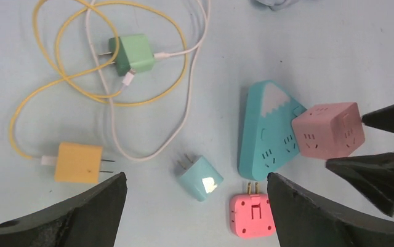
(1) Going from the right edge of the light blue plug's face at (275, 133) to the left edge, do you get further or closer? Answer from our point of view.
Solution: Closer.
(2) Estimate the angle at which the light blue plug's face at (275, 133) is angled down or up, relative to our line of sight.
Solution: Up by 1°.
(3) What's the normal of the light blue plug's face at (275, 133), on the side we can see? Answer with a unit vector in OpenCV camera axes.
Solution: [0.39, -0.05, -0.92]
